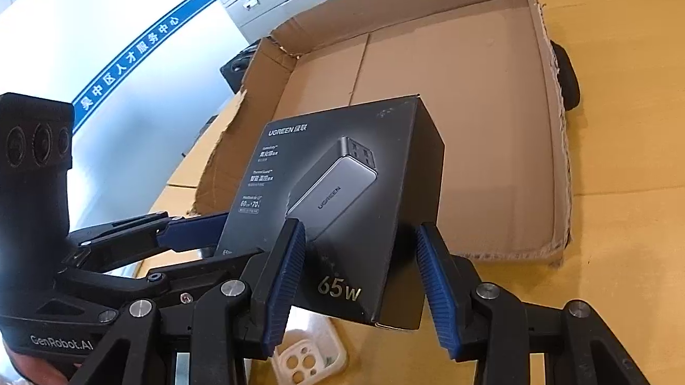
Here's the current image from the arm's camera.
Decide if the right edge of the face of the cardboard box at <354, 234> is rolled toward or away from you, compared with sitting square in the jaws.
Toward.
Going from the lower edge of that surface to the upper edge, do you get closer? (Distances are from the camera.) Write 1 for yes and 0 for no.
0
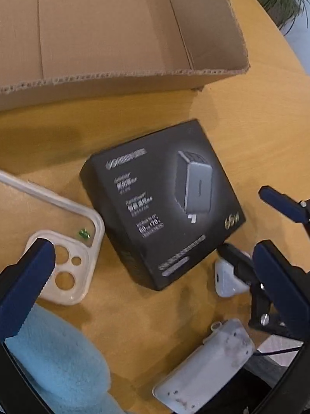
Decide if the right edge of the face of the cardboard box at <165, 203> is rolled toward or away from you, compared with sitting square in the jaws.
Away.
